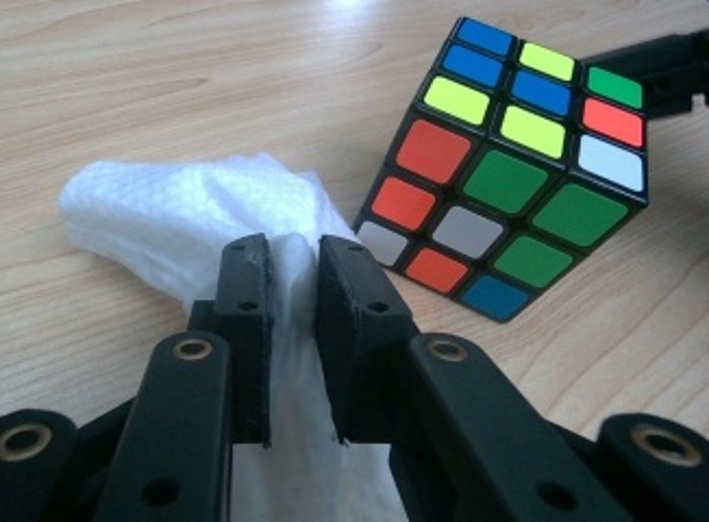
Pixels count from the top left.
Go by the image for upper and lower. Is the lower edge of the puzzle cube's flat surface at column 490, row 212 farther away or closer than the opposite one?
Farther away.

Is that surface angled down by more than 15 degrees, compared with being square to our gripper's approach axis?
Yes.

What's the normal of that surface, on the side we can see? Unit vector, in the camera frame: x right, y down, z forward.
(-0.32, 0.68, -0.66)

